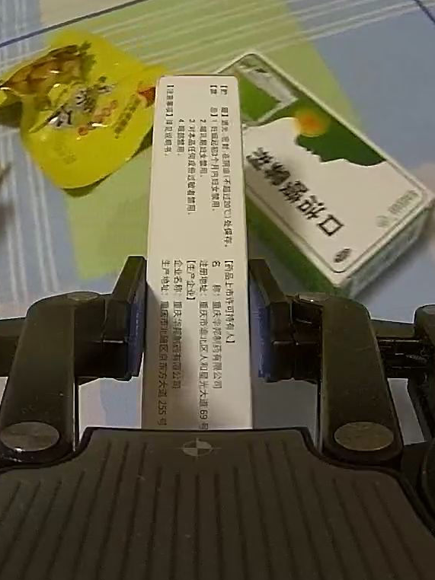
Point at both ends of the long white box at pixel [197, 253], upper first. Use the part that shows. [197, 74] and [197, 429]
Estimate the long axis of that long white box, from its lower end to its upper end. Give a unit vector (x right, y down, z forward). (-0.02, -0.95, 0.30)
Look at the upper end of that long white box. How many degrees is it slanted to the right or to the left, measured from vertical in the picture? 0°
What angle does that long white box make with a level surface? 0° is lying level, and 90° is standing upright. 4°
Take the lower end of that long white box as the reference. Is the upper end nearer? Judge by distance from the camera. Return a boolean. False
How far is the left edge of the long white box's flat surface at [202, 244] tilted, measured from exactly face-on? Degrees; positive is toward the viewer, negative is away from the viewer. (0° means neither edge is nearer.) -2
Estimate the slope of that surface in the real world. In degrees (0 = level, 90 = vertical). 7°
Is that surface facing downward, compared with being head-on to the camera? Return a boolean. False
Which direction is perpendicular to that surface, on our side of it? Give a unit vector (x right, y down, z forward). (0.00, -0.30, -0.95)
